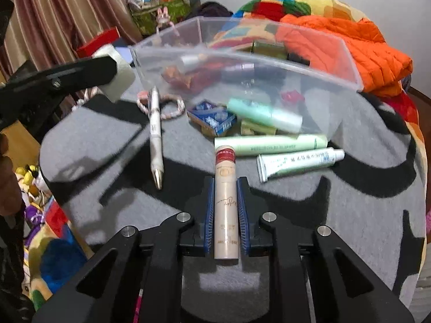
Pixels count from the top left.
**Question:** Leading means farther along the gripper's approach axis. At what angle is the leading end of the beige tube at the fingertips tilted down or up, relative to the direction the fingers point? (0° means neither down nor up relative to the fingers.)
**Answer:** Up by 33°

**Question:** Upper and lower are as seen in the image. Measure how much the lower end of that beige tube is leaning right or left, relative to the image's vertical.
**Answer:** 0°

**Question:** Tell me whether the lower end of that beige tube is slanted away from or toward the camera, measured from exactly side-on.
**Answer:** Toward

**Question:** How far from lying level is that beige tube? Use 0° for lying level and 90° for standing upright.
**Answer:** 1°

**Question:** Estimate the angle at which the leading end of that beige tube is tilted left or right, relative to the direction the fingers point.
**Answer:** 0°

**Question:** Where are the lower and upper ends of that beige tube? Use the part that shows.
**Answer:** column 226, row 260 and column 226, row 146

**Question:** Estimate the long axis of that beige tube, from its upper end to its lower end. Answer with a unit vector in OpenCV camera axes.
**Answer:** x=-0.03, y=0.82, z=-0.57

